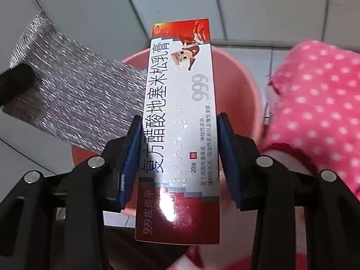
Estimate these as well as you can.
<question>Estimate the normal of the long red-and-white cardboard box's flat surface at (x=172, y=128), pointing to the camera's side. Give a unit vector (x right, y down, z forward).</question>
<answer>(-0.15, -0.28, -0.95)</answer>
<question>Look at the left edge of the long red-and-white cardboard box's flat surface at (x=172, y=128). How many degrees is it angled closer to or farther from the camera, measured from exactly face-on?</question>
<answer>Farther by 11°.</answer>
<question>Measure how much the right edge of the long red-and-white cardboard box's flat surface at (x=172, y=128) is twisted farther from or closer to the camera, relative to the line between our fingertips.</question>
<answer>Closer by 9°.</answer>
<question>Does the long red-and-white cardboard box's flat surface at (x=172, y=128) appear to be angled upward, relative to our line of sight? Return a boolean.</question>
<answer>True</answer>
